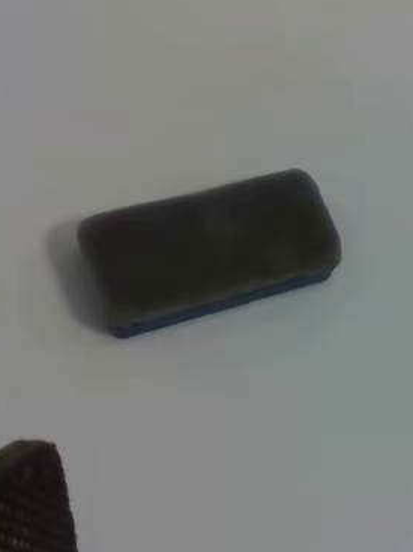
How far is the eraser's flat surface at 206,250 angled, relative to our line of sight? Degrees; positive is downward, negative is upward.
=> -25
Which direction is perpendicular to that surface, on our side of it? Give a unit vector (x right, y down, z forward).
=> [0.11, -0.39, -0.91]
